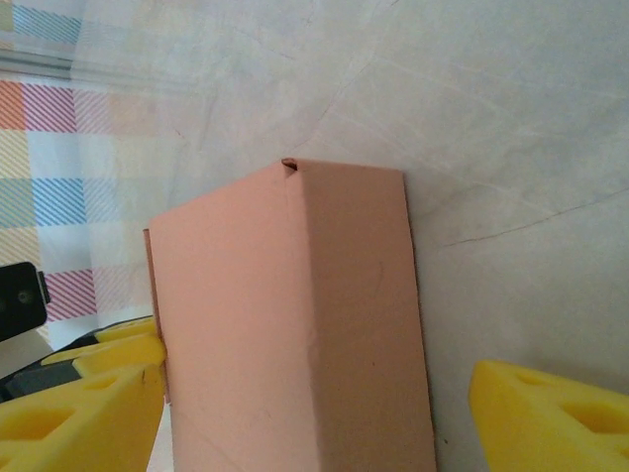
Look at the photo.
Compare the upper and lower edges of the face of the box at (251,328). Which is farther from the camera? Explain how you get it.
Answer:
Normal (right, down, forward): (-0.80, 0.07, -0.59)
Result: The lower edge
